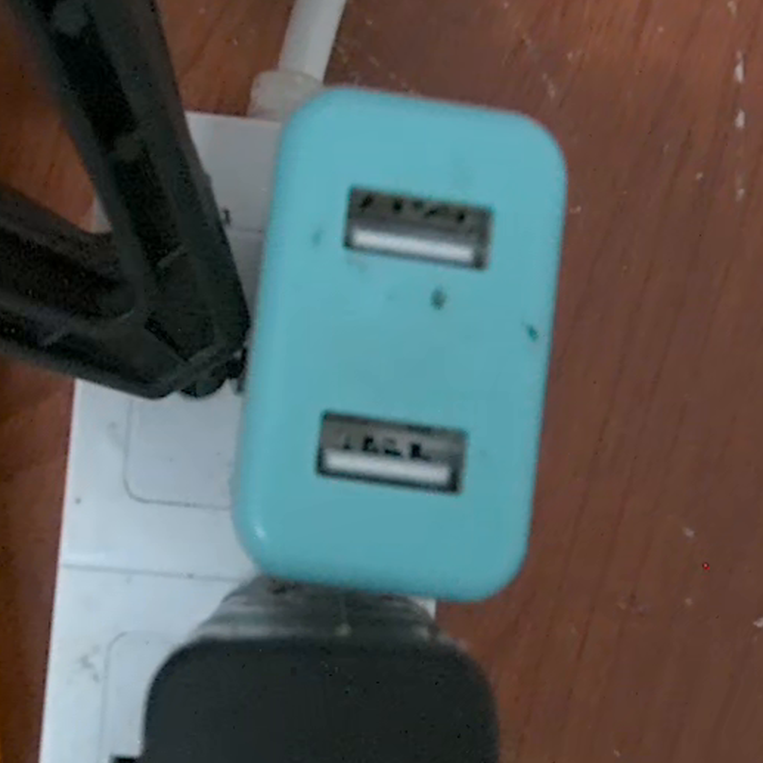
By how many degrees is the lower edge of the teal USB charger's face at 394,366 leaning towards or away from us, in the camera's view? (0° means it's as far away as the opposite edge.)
7° towards us
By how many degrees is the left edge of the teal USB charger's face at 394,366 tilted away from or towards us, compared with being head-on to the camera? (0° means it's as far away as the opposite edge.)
6° towards us
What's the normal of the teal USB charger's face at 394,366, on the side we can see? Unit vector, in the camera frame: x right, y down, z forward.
[0.09, -0.11, -0.99]
